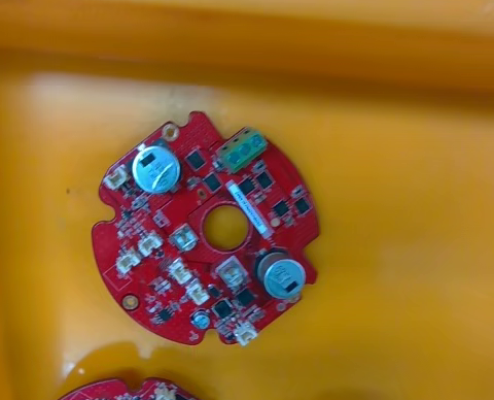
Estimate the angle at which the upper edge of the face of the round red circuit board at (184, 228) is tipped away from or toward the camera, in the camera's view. 8° toward the camera.
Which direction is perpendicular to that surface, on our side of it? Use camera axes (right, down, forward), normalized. x=0.17, y=0.08, z=-0.98
